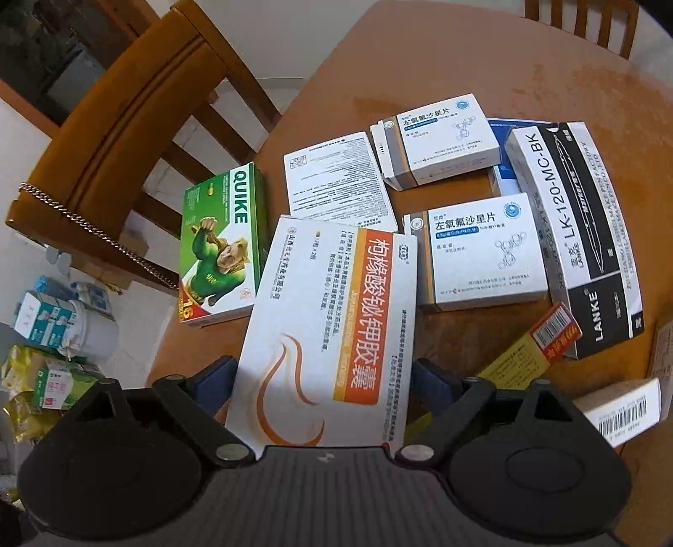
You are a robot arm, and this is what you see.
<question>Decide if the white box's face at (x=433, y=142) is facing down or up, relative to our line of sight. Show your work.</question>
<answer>Normal (right, down, forward): [-0.48, -0.27, -0.84]
Result: Up.</answer>
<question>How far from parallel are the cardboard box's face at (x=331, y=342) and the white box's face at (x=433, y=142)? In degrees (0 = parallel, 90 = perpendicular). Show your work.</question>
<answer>Normal (right, down, forward): [0.05, -0.48, -0.88]
Other normal: [-0.48, -0.27, -0.84]
Result: 33 degrees.</answer>
